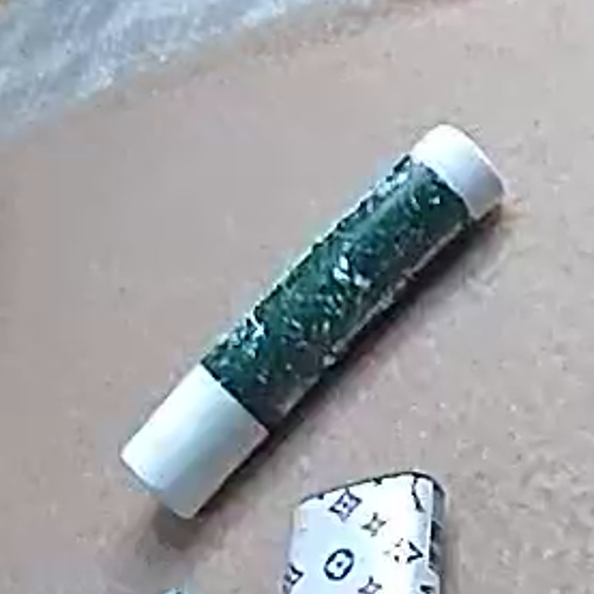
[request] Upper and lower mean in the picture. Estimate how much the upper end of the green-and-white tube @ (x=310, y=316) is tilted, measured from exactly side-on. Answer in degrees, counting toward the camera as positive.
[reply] -4
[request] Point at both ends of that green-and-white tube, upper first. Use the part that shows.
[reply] (x=481, y=150) and (x=151, y=491)
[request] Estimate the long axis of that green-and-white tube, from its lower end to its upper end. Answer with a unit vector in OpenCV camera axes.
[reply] (0.70, -0.71, 0.08)
